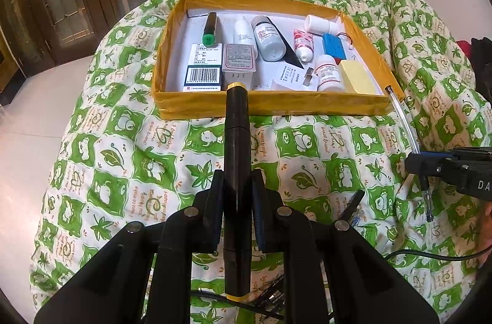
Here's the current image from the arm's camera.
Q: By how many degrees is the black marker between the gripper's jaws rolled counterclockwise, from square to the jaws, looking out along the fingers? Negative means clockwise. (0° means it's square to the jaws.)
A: 0
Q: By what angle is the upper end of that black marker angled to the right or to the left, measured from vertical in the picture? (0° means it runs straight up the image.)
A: 0 degrees
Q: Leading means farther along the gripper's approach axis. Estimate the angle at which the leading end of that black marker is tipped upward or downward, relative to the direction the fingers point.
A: upward by 51 degrees
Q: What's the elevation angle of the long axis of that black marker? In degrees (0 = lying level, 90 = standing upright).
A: 8 degrees
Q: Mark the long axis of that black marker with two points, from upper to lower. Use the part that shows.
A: 237,83 and 238,296
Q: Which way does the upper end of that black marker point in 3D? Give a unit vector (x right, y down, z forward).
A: [-0.02, -0.97, 0.23]
